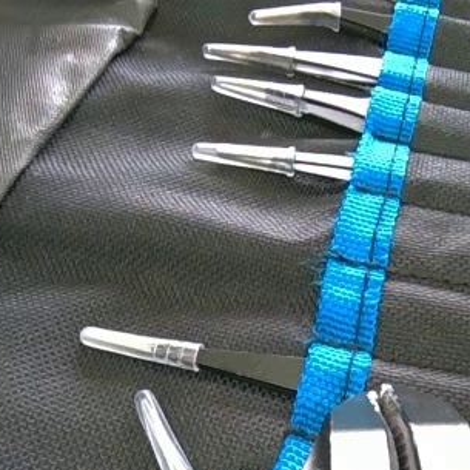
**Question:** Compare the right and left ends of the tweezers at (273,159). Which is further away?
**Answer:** the left end

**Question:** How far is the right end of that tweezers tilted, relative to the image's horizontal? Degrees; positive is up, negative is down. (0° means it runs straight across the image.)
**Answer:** -6

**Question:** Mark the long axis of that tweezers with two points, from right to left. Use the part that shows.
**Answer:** (352,168) and (191,150)

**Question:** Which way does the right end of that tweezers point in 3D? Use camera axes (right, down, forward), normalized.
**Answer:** x=0.95, y=0.11, z=-0.30

